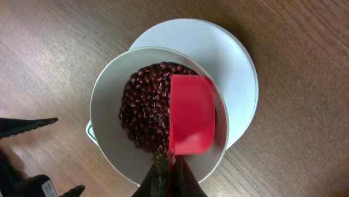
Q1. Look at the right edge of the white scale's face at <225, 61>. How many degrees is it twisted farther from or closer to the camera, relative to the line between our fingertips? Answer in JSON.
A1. {"direction": "closer", "degrees": 16}

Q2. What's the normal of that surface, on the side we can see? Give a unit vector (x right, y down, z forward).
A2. (-0.28, 0.18, -0.94)

